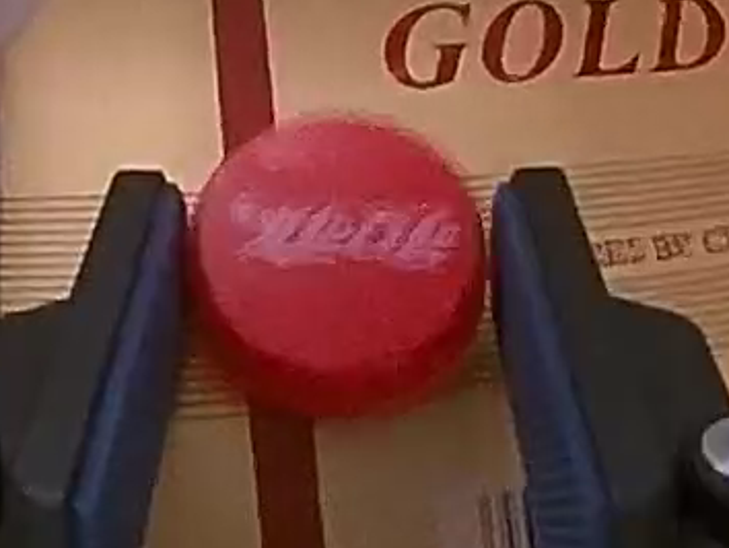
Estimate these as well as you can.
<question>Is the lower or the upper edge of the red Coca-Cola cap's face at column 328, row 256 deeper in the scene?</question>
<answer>The upper edge</answer>
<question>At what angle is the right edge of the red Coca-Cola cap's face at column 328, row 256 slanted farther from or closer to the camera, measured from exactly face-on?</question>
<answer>Farther from the camera by 1°</answer>
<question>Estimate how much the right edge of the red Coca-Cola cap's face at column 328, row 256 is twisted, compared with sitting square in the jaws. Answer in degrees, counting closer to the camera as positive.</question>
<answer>-1</answer>
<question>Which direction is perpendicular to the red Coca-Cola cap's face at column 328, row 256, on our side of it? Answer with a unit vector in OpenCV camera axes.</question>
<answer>(0.05, -0.25, -0.97)</answer>
